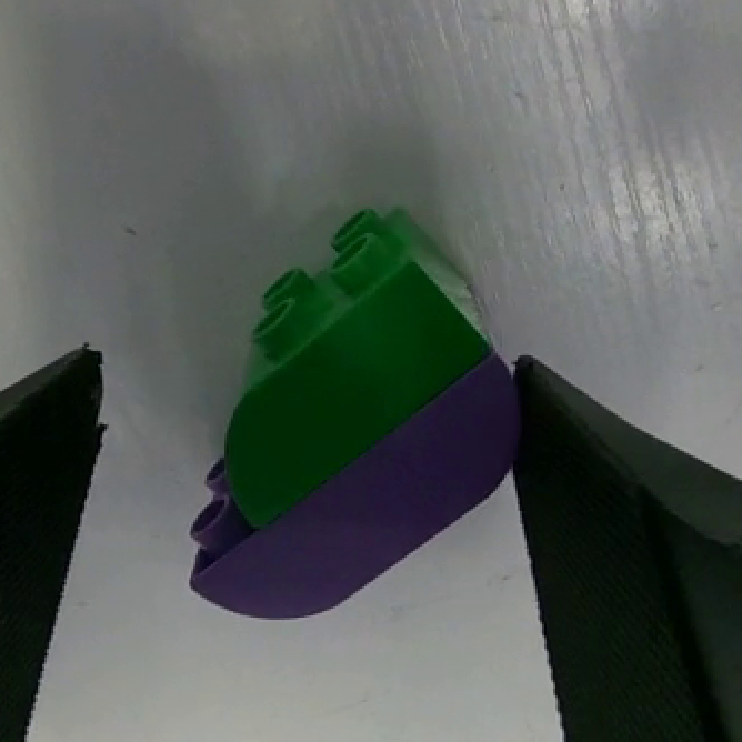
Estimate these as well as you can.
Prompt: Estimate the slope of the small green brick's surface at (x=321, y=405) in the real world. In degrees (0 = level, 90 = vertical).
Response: 18 degrees

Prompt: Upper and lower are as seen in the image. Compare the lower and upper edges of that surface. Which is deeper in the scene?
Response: lower

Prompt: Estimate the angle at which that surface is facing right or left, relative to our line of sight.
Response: left by 10 degrees

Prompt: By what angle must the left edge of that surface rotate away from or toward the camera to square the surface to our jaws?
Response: turn it toward the camera by 9 degrees

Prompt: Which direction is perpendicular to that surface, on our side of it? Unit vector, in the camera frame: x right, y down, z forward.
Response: [-0.12, 0.16, -0.98]

